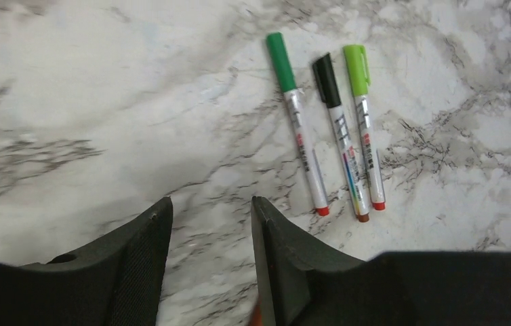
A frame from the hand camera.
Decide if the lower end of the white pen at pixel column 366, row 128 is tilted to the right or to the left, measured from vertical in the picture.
Right.
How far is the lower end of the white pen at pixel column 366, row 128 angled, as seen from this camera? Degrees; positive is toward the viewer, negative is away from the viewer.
-6
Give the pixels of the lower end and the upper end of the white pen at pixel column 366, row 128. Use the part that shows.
column 379, row 210 and column 351, row 44
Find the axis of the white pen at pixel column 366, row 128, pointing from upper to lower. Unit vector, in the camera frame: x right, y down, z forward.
(0.21, 0.97, 0.14)
